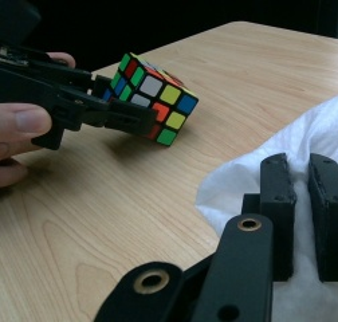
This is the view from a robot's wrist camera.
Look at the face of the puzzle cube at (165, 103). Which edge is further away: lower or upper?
The lower edge
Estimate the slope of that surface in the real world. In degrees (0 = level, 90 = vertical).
87°
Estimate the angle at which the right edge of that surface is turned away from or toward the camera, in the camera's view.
Away from the camera by 15°
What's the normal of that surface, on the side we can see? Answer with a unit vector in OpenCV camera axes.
[0.26, 0.50, -0.83]
